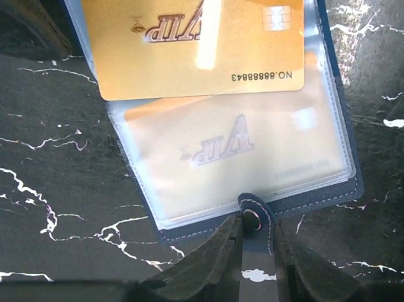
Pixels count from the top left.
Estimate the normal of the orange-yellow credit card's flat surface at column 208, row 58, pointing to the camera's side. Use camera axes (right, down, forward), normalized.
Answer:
[-0.20, 0.25, -0.95]
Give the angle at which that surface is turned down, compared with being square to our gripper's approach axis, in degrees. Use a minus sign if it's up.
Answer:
-30
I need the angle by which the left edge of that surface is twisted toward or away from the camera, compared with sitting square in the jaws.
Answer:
2° away
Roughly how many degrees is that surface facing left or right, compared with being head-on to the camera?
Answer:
10° left
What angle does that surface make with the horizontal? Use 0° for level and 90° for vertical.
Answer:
2°
